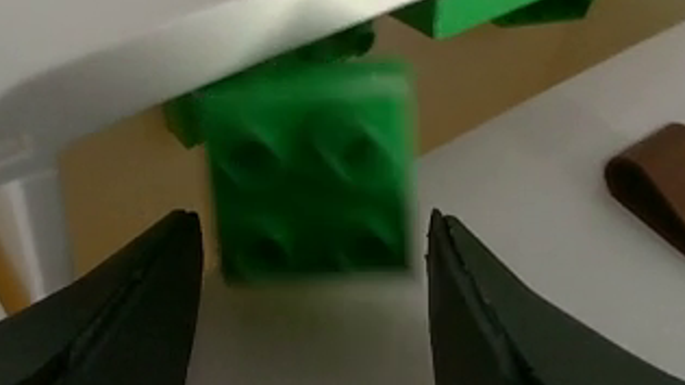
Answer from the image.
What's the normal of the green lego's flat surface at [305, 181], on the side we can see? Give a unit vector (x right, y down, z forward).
x=0.02, y=0.46, z=-0.89
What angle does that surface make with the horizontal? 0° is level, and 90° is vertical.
43°.
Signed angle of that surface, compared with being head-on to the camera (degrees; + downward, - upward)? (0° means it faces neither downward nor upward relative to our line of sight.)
27
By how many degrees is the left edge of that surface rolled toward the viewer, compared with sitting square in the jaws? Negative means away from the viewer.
2
